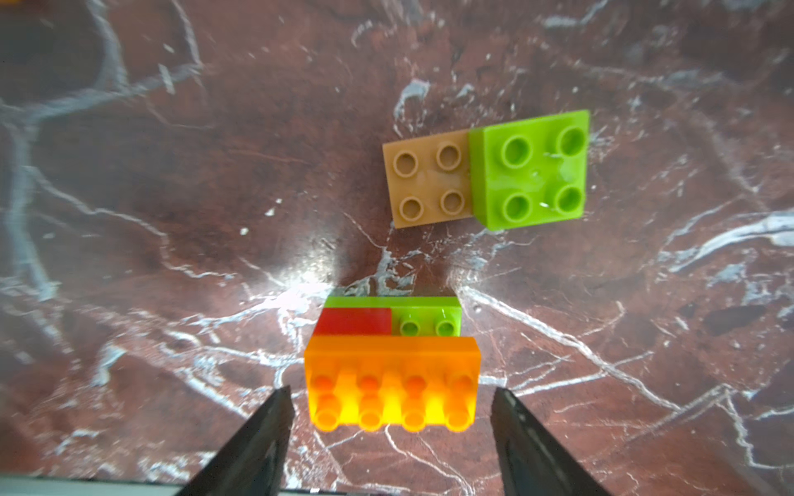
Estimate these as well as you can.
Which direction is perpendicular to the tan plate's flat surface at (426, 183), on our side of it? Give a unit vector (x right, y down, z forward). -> [0.01, 0.31, -0.95]
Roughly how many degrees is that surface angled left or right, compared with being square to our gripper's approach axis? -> left by 1 deg
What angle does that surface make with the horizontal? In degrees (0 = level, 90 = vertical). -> 2 deg
